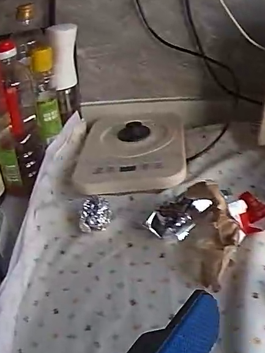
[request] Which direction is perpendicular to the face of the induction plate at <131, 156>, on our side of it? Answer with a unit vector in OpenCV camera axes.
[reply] x=-0.13, y=-0.84, z=-0.52
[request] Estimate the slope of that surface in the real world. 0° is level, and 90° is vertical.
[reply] 0°.
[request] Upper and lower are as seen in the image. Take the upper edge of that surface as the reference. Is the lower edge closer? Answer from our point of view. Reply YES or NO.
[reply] YES
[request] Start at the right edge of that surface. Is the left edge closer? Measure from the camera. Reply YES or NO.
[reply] NO
